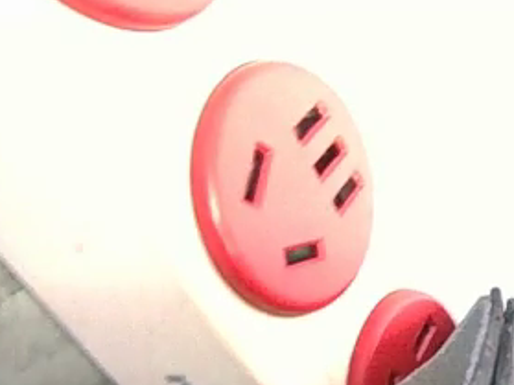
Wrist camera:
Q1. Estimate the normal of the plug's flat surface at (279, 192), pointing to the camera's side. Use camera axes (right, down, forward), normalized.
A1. x=0.71, y=-0.11, z=-0.70

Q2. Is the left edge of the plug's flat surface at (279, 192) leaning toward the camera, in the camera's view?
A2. Yes

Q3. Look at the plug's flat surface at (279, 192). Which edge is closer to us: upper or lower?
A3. Lower

